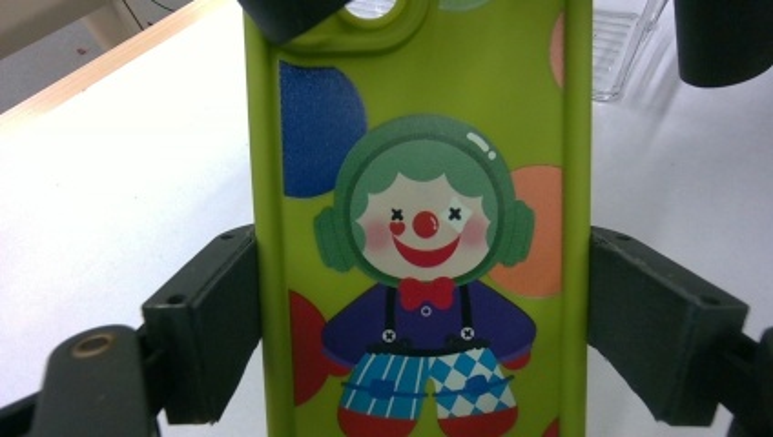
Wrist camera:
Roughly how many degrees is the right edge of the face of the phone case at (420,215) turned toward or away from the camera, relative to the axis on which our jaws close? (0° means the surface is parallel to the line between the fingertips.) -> 0°
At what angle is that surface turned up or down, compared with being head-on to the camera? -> Down by 6°
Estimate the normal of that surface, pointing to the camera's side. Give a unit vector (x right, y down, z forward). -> [0.00, 0.10, -0.99]
